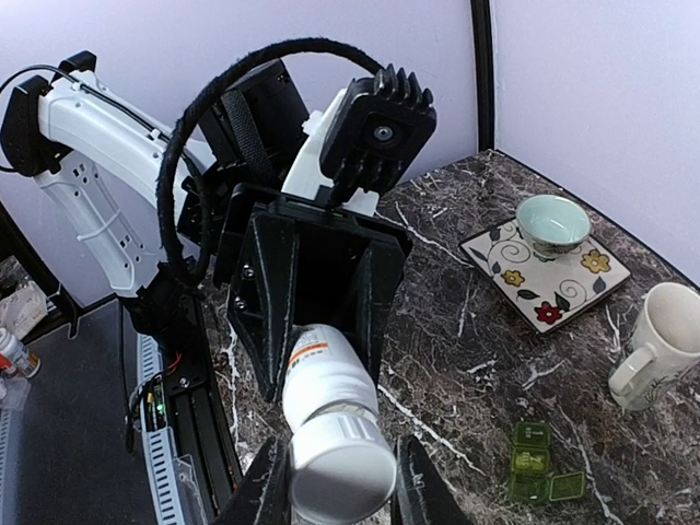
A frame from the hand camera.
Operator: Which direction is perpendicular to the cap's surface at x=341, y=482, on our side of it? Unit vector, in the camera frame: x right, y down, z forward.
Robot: [0.22, 0.12, -0.97]
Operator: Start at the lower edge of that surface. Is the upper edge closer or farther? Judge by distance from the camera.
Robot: closer
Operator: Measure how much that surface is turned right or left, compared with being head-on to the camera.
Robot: right by 15 deg
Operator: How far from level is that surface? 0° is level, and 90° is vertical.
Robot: 58 deg
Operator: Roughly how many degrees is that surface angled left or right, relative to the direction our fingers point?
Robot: right by 12 deg
